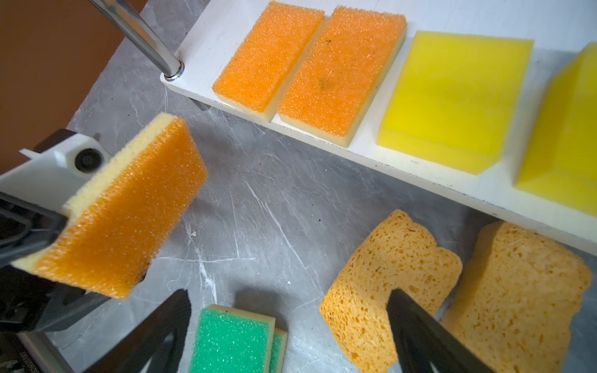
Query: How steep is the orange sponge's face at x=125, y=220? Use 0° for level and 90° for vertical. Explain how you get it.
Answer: Normal (right, down, forward): [0.94, 0.26, -0.22]
Up: [-0.24, -0.29, -0.93]
Result: 84 degrees.
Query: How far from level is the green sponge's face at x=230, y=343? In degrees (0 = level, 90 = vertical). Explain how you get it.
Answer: Normal (right, down, forward): [-0.22, -0.31, -0.93]
Up: [-0.24, -0.29, -0.93]
Result: 2 degrees.
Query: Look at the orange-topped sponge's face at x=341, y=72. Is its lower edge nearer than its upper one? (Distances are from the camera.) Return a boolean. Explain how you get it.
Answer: Normal (right, down, forward): [-0.25, -0.29, -0.92]
Result: True
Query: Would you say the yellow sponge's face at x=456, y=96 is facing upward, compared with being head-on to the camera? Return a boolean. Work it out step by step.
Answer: Normal (right, down, forward): [-0.24, -0.28, -0.93]
Result: True
